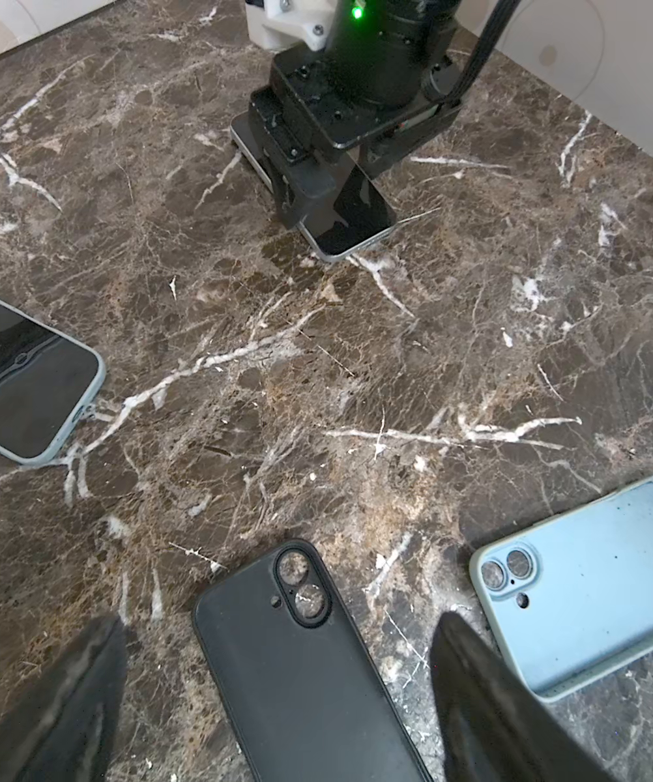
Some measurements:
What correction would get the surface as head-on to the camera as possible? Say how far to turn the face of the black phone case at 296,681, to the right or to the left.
turn it 8 degrees to the left
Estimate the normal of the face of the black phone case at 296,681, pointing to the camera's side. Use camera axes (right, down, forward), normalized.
x=0.20, y=-0.37, z=-0.91
